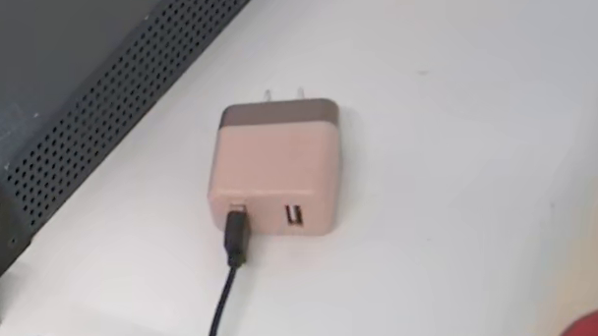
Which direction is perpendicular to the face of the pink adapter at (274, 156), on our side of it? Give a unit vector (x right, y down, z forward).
x=-0.07, y=-0.61, z=-0.79

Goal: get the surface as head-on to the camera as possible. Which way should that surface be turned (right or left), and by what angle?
Turn it right by 7°.

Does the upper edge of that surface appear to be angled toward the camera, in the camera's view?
No.

